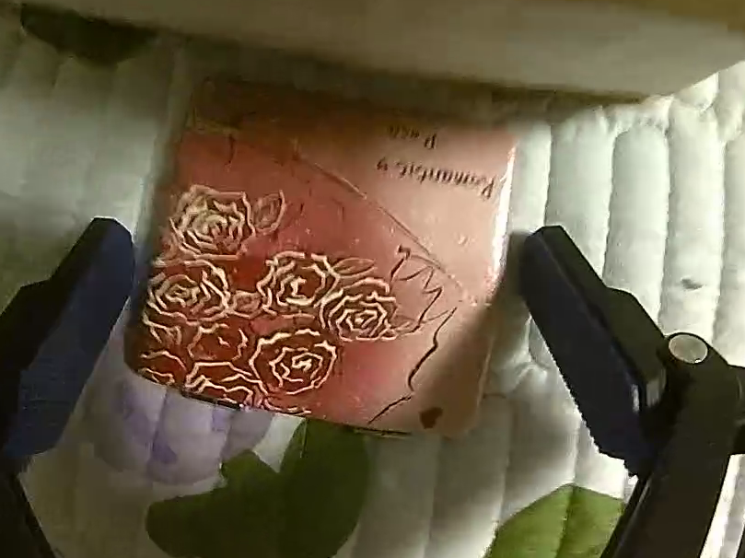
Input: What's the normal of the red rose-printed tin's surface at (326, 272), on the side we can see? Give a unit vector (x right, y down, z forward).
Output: (0.07, 0.05, -1.00)
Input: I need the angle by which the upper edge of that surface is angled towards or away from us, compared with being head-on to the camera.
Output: towards by 2°
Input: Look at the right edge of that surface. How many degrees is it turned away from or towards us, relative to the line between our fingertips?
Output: 0°
